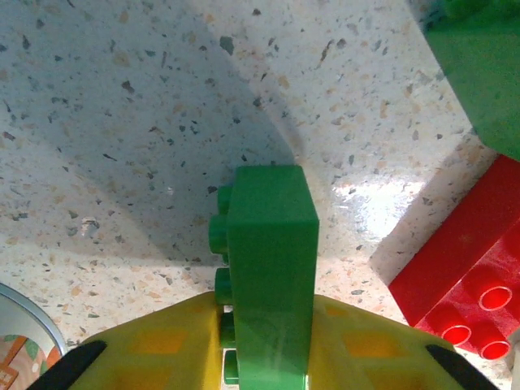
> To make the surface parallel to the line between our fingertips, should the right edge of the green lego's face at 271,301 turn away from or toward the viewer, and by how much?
0°
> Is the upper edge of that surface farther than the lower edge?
No
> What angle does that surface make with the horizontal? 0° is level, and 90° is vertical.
3°
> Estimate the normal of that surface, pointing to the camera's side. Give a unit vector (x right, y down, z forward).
(-0.02, 0.42, -0.91)
